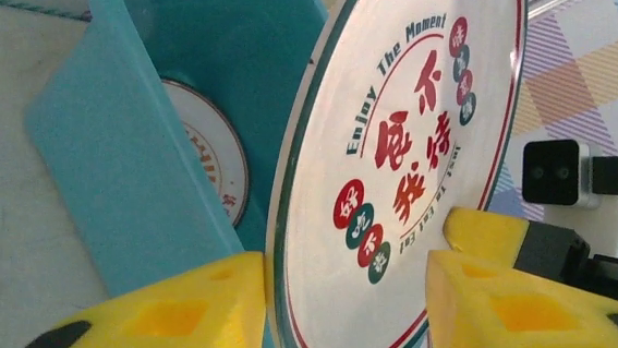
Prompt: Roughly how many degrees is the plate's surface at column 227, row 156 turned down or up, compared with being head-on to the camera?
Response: up by 15°

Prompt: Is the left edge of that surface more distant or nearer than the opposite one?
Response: nearer

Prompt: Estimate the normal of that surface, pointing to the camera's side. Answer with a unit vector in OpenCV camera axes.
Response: (0.63, -0.21, -0.75)

